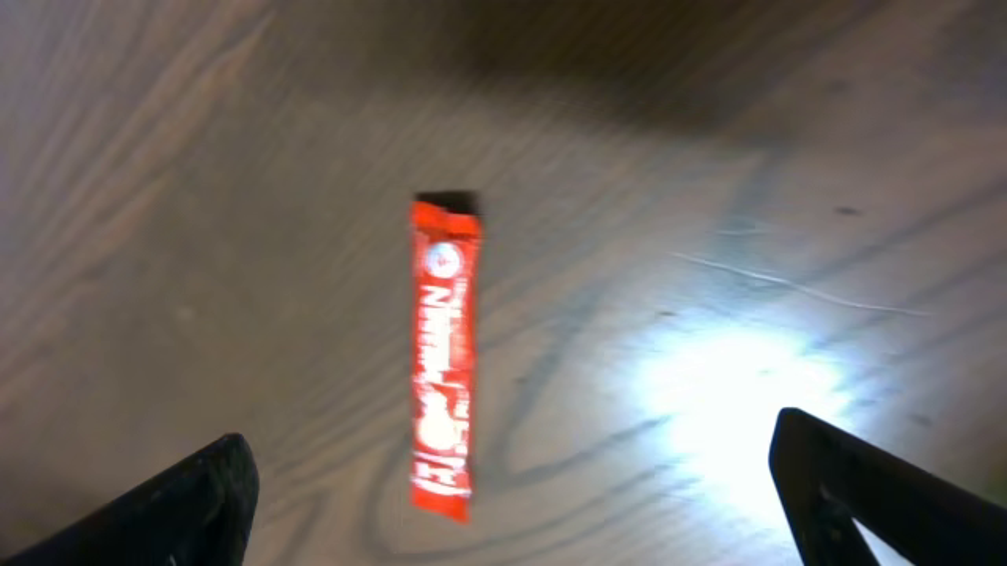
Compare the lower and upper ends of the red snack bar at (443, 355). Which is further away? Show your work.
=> Ends: upper (447, 202); lower (439, 522)
Axis, lower to upper (right, down, forward): (0.06, -0.96, -0.29)
Result: Lower
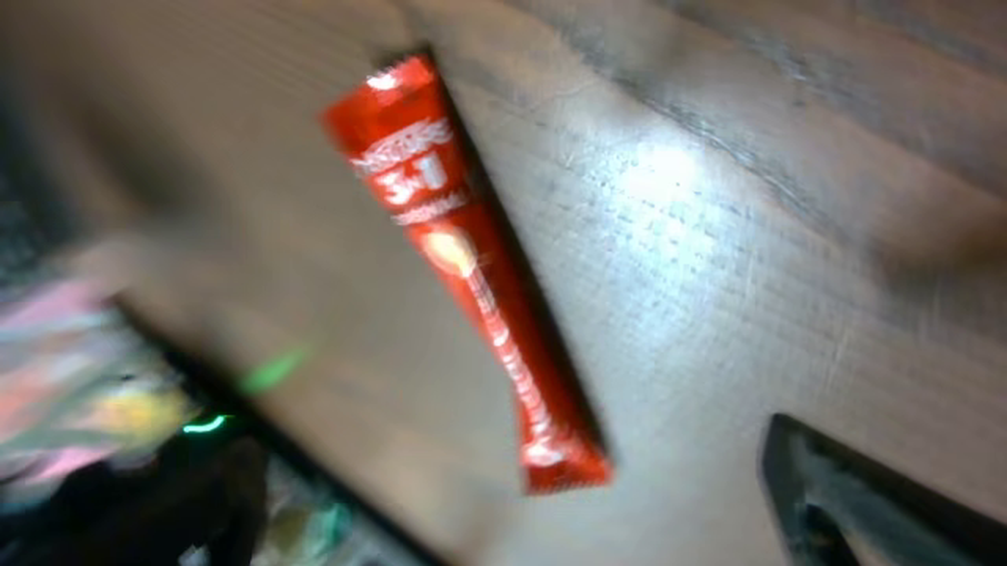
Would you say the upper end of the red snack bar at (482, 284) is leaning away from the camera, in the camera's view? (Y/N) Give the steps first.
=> Ends: upper (370, 76); lower (592, 490)
Axis, lower to upper (right, down, forward): (-0.43, -0.83, -0.37)
Result: N
